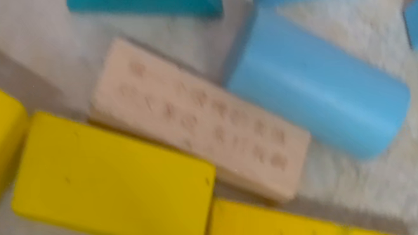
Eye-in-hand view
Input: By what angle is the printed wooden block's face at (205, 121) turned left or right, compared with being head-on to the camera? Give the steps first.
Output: Normal (right, down, forward): (0.32, -0.35, -0.88)
Result: Right by 19 deg.
